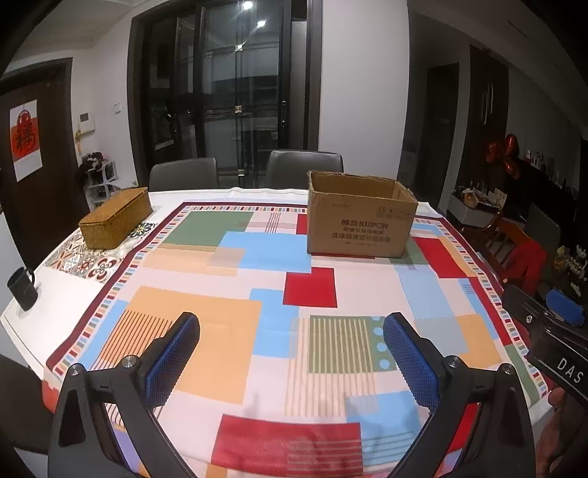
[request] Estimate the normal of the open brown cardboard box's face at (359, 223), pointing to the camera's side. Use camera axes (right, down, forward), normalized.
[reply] [-0.07, 0.56, -0.82]
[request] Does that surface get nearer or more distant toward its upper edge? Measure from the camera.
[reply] nearer
